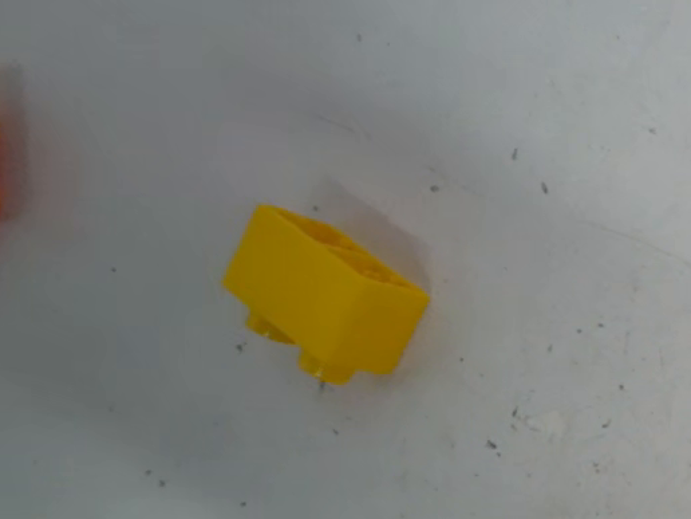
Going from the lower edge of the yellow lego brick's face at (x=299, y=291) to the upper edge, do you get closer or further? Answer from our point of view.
further
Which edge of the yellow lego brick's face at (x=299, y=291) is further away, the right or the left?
left
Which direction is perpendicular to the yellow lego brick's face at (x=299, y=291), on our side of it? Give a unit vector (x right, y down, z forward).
x=-0.75, y=-0.20, z=-0.63
